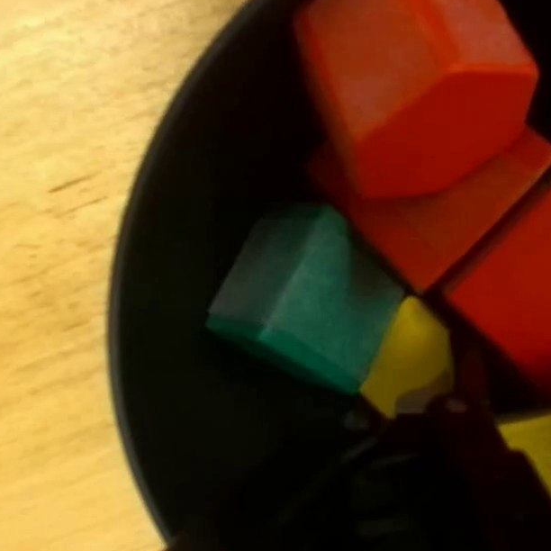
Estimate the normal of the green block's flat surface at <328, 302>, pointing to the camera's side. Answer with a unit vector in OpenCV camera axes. x=0.47, y=-0.09, z=-0.88
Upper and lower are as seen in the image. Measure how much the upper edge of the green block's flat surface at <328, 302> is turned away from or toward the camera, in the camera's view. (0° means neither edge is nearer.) away by 4 deg
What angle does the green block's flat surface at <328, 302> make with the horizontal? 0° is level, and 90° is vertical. 38 deg
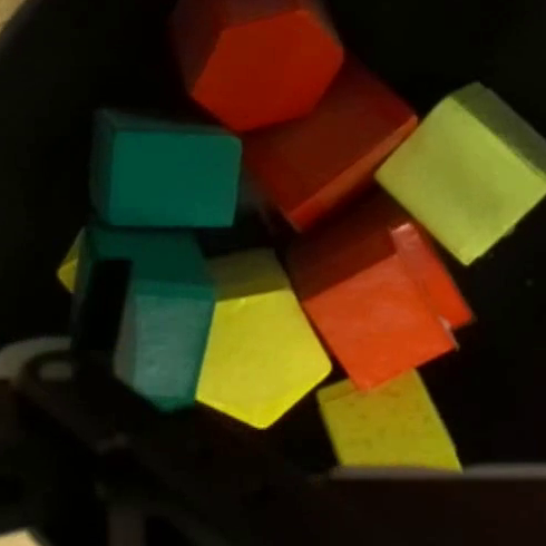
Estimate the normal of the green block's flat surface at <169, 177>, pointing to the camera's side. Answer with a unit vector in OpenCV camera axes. x=0.35, y=0.42, z=-0.84
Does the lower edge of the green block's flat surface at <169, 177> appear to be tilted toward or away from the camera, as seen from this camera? away
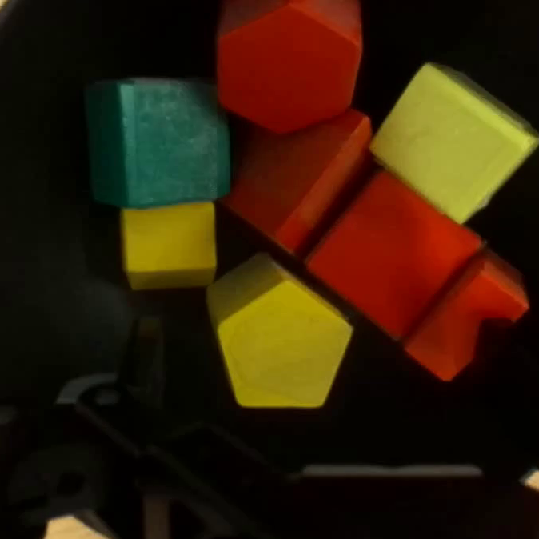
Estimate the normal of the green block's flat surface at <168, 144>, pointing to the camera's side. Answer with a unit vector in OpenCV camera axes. x=0.55, y=0.30, z=-0.78
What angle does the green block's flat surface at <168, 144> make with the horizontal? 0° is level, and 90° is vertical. 24 deg
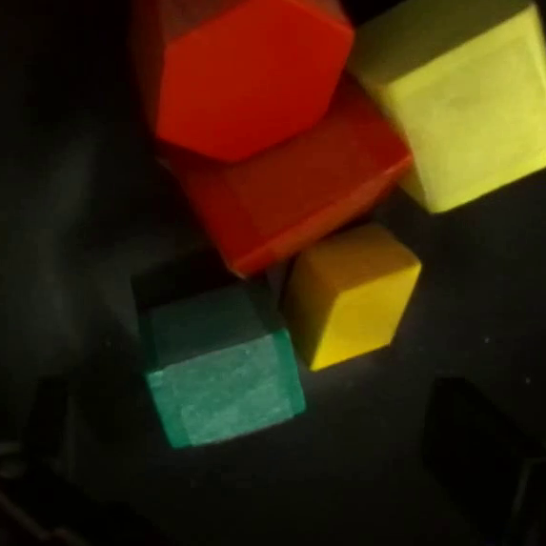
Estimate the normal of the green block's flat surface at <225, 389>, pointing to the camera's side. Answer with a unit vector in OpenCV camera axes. x=0.23, y=0.35, z=-0.91
